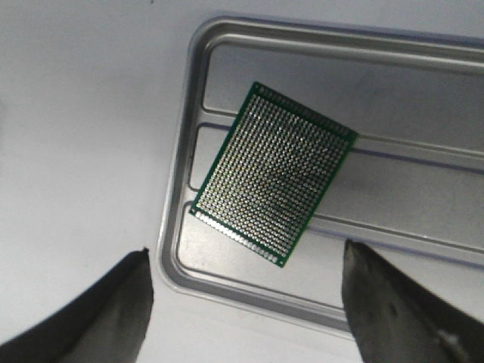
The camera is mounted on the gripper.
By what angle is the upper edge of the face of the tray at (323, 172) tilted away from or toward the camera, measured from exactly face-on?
toward by 2 degrees
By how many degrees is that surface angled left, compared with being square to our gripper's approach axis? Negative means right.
11
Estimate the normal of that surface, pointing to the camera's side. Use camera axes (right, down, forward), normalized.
[-0.20, 0.06, -0.98]
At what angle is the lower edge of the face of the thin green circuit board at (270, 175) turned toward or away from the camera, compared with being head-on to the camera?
away by 3 degrees
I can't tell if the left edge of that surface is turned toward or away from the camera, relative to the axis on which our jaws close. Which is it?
away
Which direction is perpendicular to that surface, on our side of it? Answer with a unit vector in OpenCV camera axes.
[-0.21, 0.06, -0.98]
